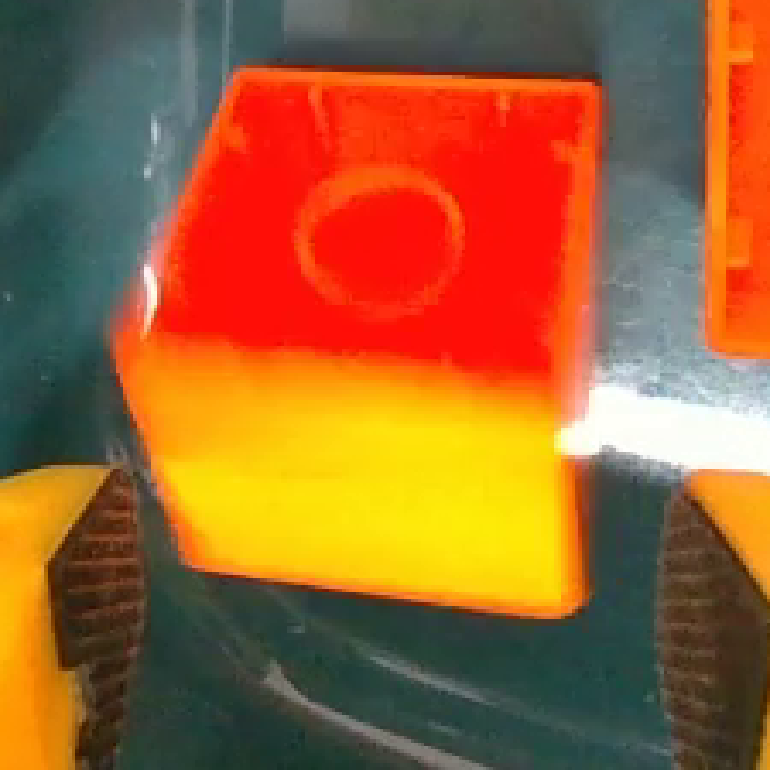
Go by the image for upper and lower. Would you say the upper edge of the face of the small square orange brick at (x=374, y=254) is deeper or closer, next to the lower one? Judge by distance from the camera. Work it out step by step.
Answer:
Normal (right, down, forward): x=-0.13, y=-0.37, z=-0.92
Result: Deeper.
